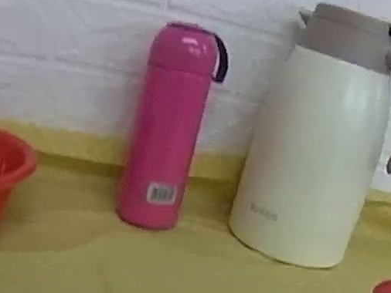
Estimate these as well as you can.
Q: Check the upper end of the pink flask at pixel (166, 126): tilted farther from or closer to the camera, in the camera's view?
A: Closer to the camera.
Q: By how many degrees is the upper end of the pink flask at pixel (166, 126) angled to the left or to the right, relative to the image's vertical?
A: To the right by 14 degrees.
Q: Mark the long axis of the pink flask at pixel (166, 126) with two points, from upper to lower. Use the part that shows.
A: (192, 24) and (141, 228)
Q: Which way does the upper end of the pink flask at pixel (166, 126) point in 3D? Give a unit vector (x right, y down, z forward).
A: (0.25, -0.95, -0.18)
